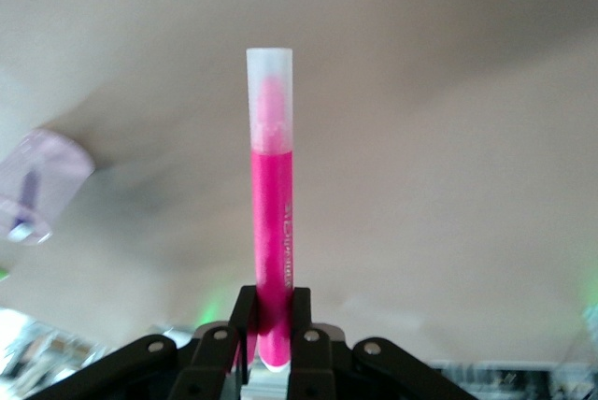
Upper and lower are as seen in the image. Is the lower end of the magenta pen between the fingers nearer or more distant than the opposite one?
more distant
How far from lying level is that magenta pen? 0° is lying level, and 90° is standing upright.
28 deg
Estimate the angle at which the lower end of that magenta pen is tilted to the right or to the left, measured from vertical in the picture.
right by 1 deg
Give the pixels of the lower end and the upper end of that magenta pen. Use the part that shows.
<276, 370> and <270, 48>
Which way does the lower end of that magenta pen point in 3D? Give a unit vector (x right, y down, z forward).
(-0.01, 0.91, 0.41)
